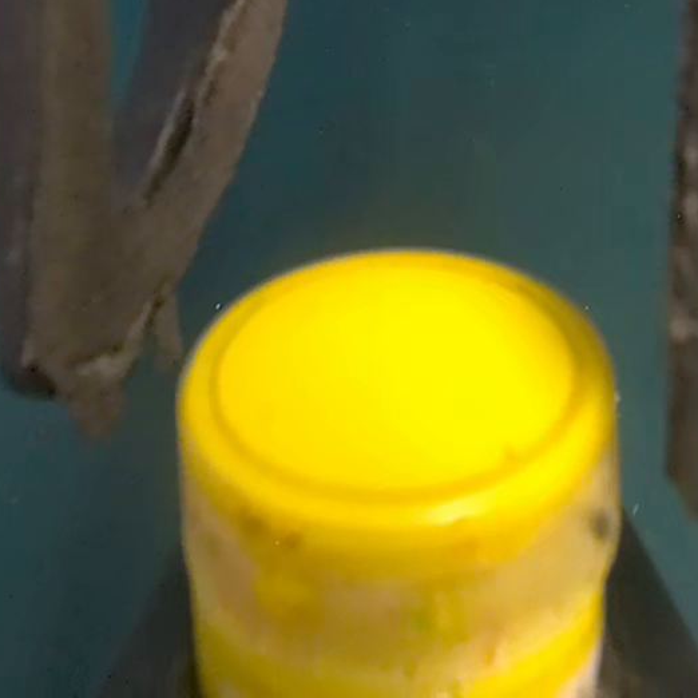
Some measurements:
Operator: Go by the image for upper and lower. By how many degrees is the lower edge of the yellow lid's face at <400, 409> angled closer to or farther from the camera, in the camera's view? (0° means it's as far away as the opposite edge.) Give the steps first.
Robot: Normal (right, down, forward): x=-0.12, y=-0.67, z=-0.73
Result: 39° closer
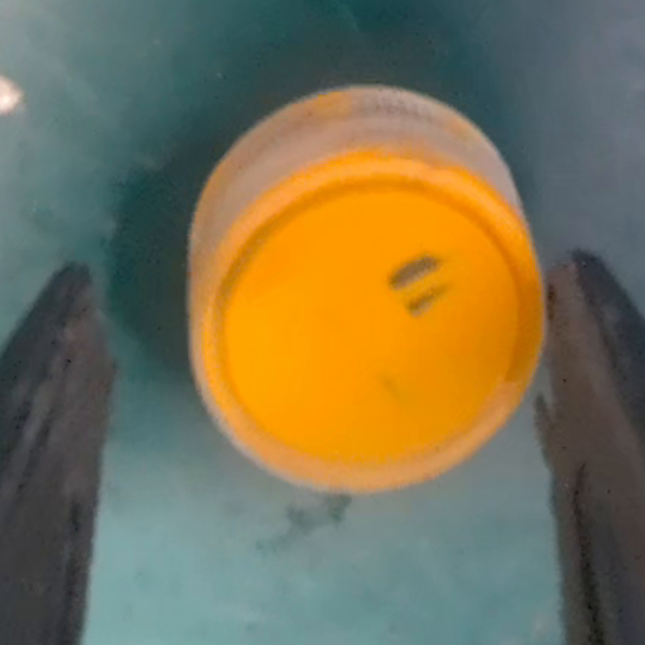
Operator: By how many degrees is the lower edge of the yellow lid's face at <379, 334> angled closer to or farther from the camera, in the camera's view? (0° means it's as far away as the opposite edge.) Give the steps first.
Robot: Normal (right, down, forward): x=0.08, y=0.62, z=-0.78
Result: 39° farther
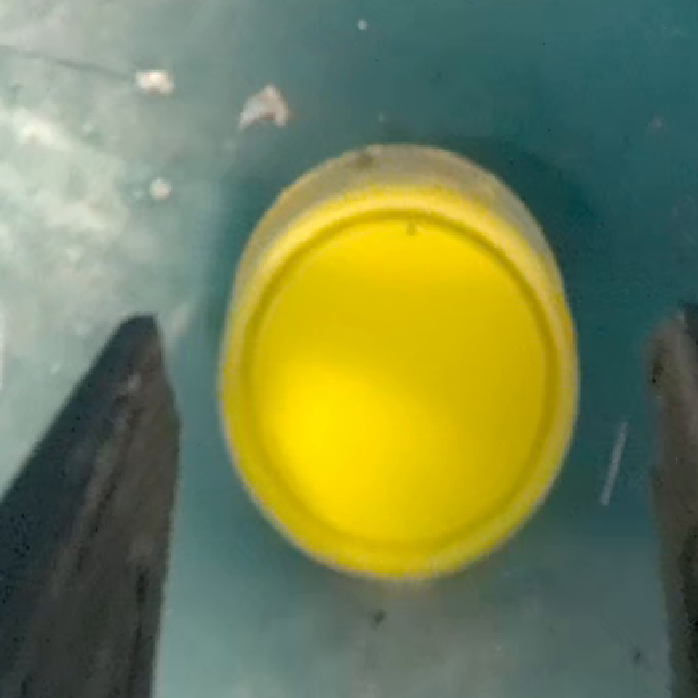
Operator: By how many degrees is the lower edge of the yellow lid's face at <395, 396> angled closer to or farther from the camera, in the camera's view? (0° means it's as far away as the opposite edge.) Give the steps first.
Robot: Normal (right, down, forward): x=-0.05, y=0.40, z=-0.91
Result: 26° farther
